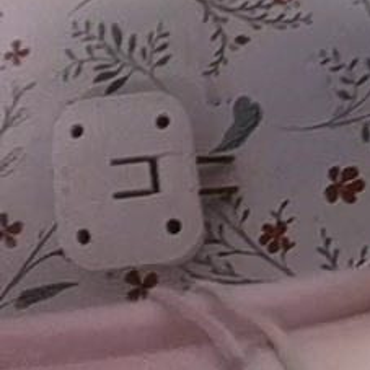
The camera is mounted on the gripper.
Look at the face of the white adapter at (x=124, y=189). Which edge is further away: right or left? the left edge
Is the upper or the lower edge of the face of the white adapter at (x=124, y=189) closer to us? the lower edge
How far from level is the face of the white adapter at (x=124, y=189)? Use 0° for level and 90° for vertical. 0 degrees
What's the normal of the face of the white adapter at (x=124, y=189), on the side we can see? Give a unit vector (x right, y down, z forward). [-0.14, -0.22, -0.97]
